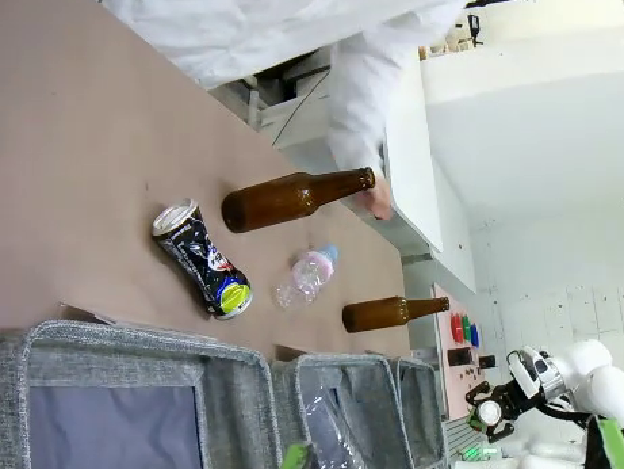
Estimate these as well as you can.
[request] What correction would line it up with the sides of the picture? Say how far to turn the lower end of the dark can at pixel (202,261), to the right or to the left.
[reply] turn it 38° to the left
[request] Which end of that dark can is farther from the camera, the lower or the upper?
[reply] the lower end
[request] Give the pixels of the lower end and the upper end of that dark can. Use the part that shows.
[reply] (242,311) and (164,211)
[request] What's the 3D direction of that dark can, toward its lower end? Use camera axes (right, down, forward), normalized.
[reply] [0.42, 0.71, 0.56]
